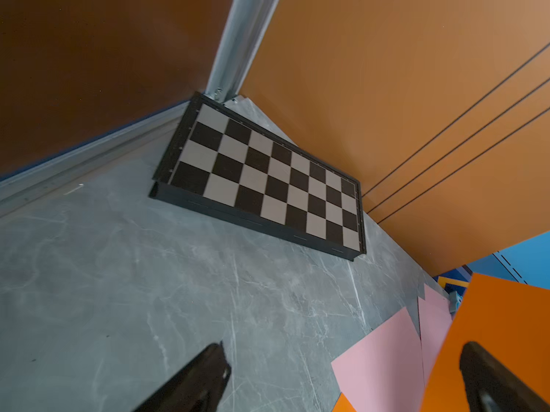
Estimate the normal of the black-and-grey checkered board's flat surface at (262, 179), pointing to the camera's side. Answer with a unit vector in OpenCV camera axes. [0.42, -0.49, -0.77]
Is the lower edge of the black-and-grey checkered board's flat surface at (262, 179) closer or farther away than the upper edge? closer
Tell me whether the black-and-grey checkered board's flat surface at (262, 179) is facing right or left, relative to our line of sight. right
